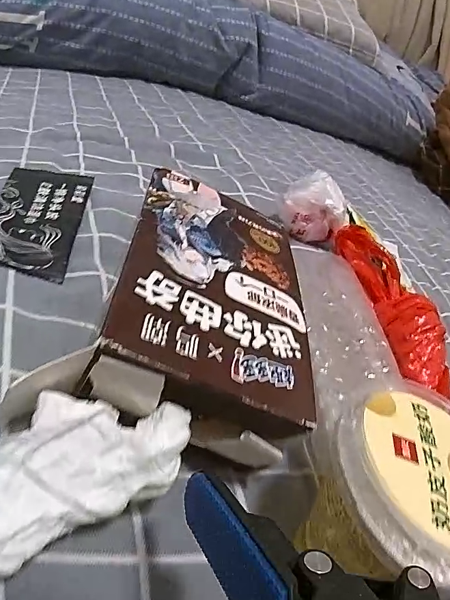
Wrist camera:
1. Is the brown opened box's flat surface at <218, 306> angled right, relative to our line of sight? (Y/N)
Y
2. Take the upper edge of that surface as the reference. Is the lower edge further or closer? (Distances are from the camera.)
Closer.
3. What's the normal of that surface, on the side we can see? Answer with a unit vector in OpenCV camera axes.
[0.44, -0.68, -0.59]
